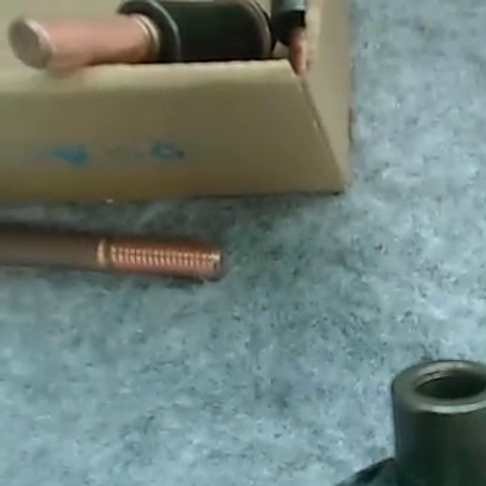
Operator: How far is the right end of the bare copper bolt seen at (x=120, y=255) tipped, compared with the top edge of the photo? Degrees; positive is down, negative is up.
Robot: 3
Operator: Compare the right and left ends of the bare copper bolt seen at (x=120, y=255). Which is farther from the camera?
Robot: left
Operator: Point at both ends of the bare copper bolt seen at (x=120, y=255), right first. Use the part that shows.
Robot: (x=226, y=261) and (x=0, y=248)
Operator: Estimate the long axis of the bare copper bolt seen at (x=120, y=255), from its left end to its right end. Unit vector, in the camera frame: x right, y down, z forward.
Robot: x=0.94, y=0.03, z=-0.33
